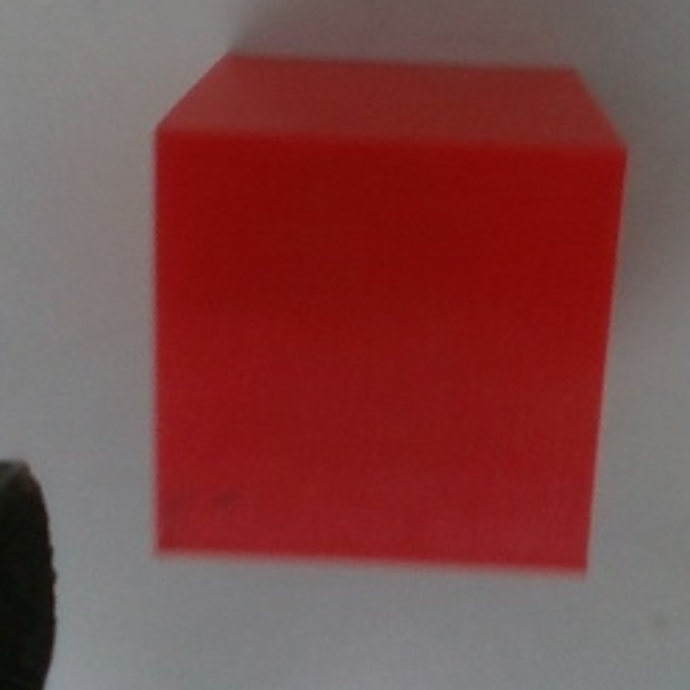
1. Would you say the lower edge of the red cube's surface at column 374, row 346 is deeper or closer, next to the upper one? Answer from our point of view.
Deeper.
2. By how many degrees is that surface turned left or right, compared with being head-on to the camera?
2 degrees left.
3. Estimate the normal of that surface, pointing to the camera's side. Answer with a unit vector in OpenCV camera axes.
x=-0.05, y=0.35, z=-0.94
